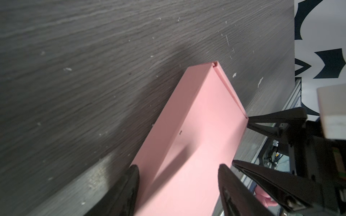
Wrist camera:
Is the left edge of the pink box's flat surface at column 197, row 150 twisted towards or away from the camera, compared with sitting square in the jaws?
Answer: Towards.
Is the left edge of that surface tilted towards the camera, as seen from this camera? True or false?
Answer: True.
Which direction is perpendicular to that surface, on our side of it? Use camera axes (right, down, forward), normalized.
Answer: x=0.58, y=0.15, z=-0.80
